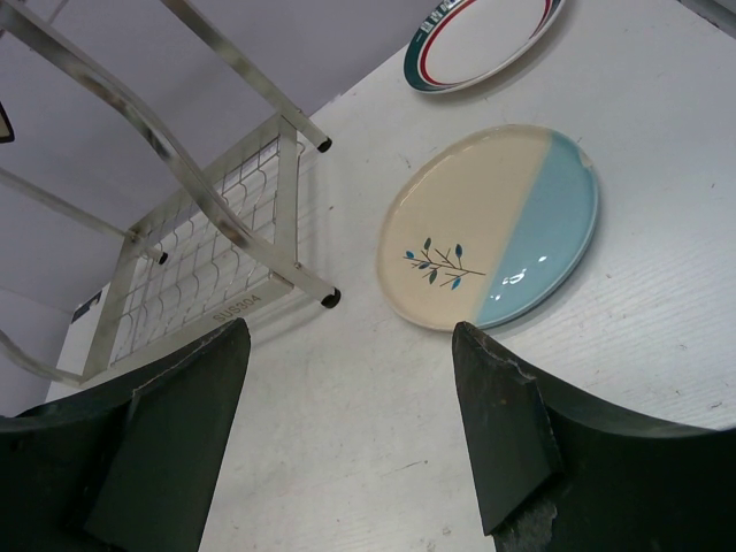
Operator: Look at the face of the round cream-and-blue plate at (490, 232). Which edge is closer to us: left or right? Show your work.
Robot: Normal (right, down, forward): x=-0.60, y=-0.45, z=-0.66
Result: right
